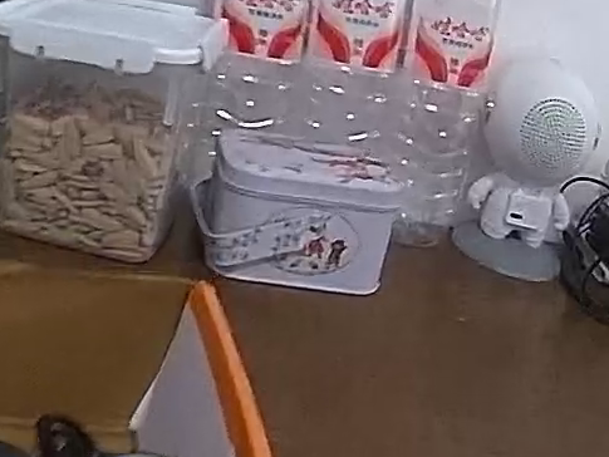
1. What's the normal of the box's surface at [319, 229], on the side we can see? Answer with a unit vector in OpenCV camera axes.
(0.27, 0.33, -0.91)
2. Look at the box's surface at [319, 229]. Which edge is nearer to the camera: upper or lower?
upper
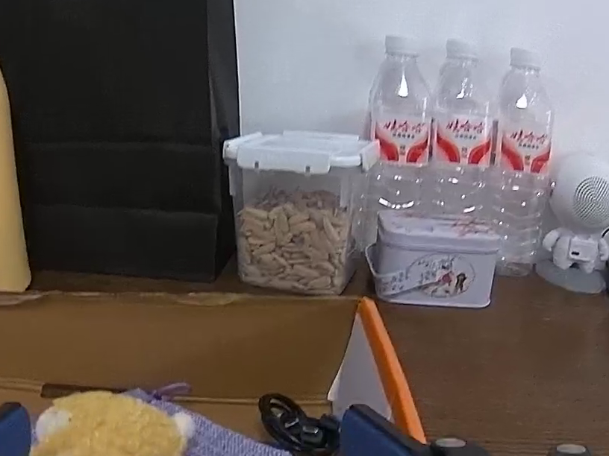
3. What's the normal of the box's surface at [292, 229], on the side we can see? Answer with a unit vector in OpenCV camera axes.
(-0.26, 0.31, -0.92)
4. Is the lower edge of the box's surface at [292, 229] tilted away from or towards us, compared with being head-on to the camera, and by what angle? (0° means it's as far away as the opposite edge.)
19 degrees away
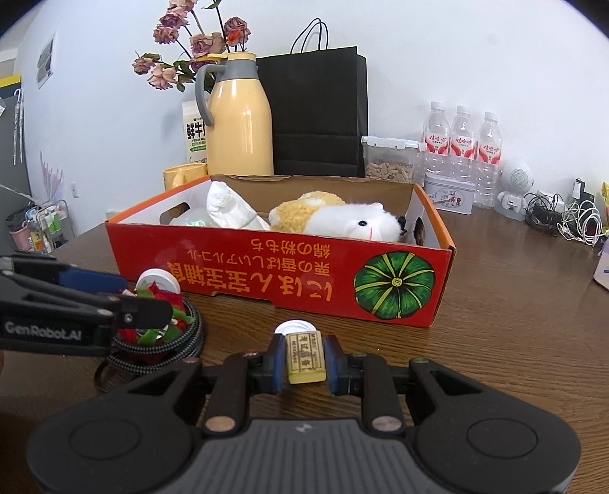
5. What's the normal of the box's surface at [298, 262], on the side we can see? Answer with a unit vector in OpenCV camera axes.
(-0.24, 0.44, -0.86)
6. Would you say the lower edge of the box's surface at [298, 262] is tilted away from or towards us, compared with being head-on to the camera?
away
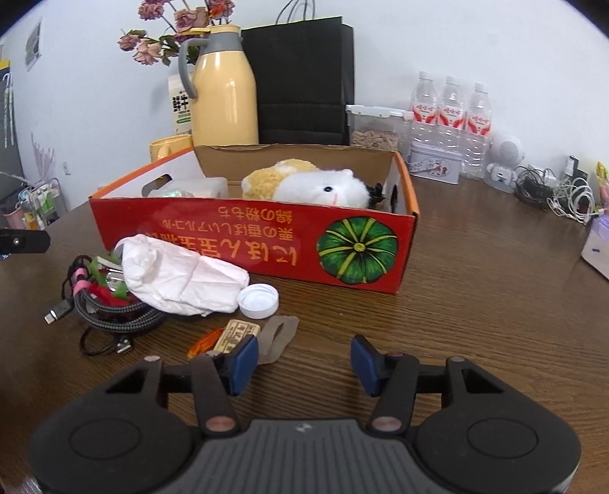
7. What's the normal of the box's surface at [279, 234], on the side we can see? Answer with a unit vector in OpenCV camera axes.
(-0.23, 0.54, -0.81)
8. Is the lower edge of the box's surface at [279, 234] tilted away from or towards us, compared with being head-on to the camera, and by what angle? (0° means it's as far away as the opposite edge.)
32 degrees away
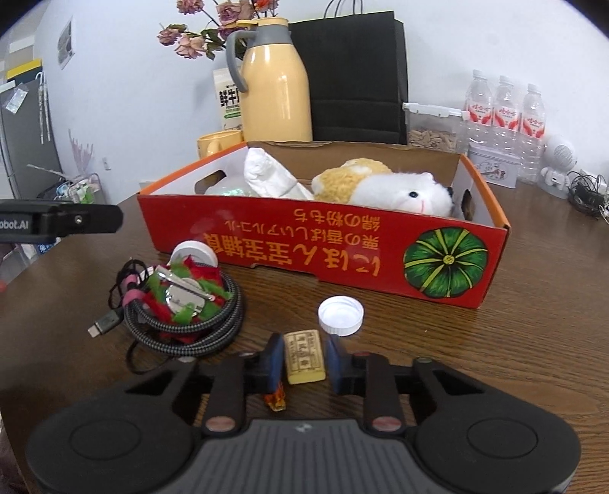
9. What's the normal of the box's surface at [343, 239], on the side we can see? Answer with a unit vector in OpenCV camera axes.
(-0.35, 0.54, -0.76)
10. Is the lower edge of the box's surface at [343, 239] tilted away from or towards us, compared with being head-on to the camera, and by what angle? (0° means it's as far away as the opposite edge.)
33 degrees away
